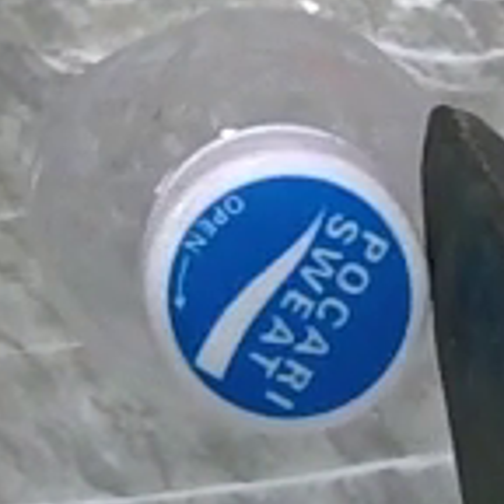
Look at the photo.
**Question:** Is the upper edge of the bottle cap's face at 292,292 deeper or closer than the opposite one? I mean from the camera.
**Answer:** Closer

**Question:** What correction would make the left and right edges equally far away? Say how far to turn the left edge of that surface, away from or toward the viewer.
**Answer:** Turn it 3° away from the viewer

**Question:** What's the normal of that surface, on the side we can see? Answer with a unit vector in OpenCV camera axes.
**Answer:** [0.02, 0.17, -0.98]

